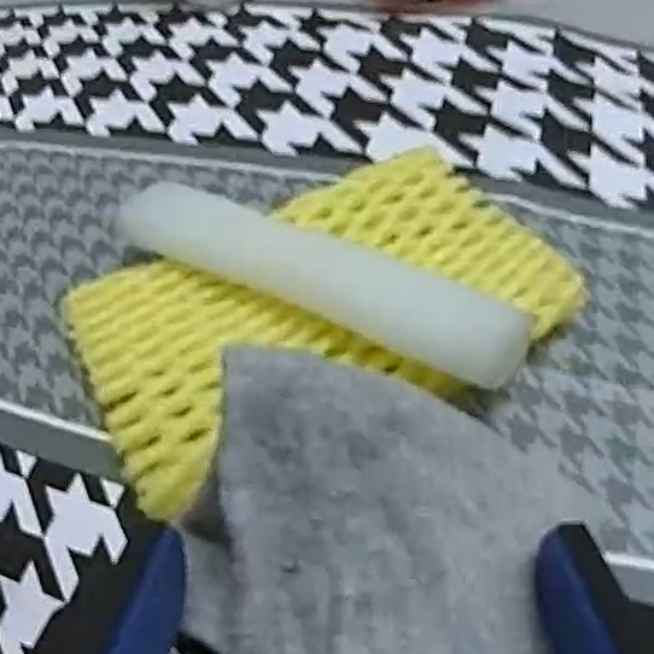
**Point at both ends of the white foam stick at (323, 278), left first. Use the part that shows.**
(122, 200) and (523, 359)

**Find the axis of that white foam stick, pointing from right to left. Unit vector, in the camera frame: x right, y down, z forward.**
x=-0.83, y=-0.35, z=0.44

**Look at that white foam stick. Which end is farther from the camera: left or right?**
left

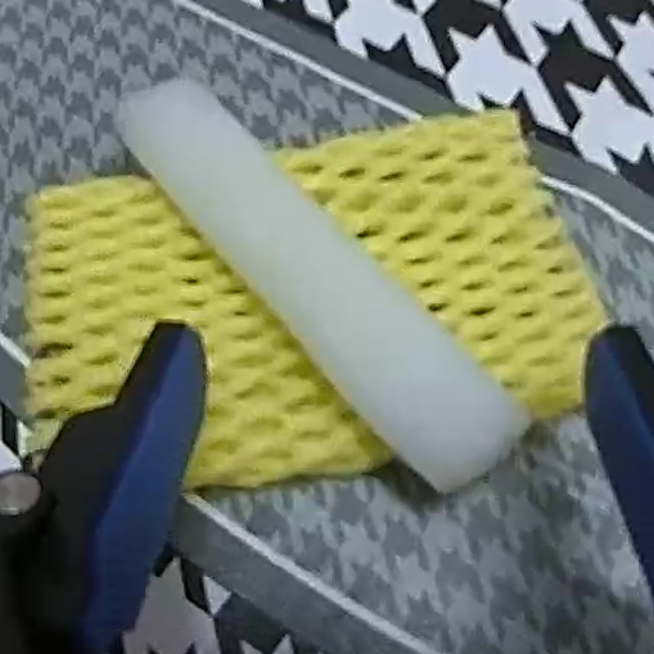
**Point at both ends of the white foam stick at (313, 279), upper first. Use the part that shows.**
(140, 86) and (495, 463)

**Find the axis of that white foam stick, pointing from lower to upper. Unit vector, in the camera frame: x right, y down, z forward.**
x=-0.62, y=-0.67, z=0.41

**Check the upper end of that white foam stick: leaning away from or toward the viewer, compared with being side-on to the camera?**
away

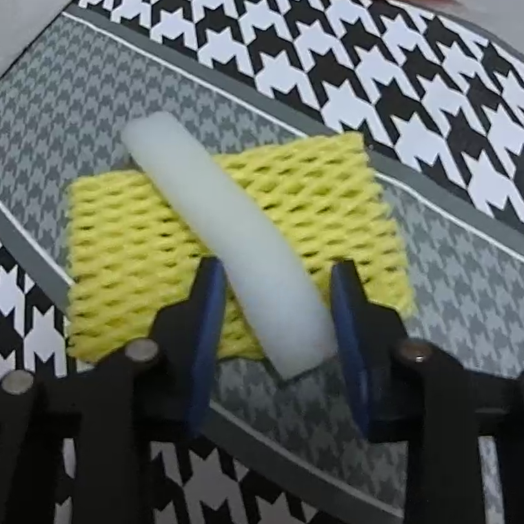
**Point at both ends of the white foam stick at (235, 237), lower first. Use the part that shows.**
(330, 357) and (145, 112)

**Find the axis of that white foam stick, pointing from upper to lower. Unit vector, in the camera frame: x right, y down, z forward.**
x=0.58, y=0.74, z=-0.34

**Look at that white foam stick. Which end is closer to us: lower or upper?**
lower

